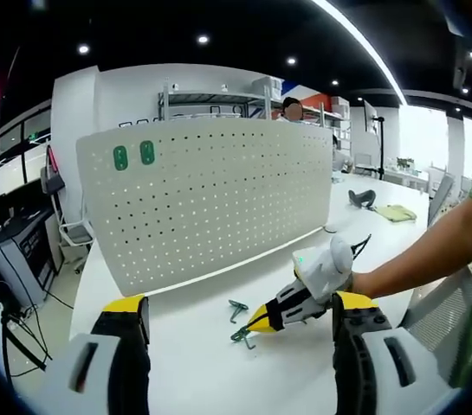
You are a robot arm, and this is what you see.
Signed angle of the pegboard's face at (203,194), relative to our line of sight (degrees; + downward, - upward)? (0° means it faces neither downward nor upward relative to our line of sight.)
13

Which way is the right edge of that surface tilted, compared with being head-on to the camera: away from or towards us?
away from us

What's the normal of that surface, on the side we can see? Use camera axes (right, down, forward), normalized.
(0.49, 0.27, -0.83)

